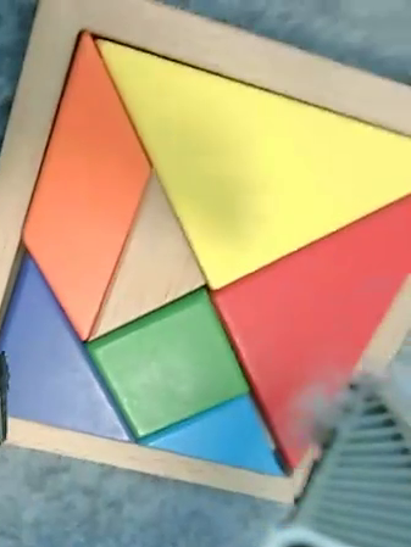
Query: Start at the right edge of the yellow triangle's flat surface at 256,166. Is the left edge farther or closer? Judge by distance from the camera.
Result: Closer.
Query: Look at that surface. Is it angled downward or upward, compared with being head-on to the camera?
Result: Down.
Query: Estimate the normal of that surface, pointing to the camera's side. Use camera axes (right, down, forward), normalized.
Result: [0.32, 0.31, -0.89]
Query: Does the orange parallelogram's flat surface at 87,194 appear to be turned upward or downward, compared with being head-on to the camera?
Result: Down.
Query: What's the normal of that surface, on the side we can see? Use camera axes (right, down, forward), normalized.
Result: [0.31, 0.33, -0.89]
